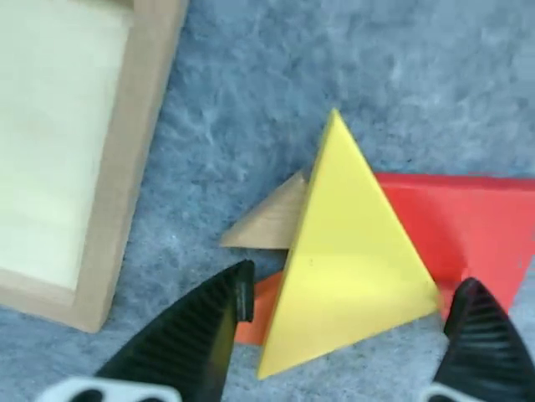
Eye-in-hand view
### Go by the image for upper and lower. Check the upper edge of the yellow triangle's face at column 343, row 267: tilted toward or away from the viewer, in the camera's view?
Toward the viewer.

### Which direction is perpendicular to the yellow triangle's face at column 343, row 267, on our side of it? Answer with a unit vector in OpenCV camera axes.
x=-0.05, y=0.45, z=-0.89

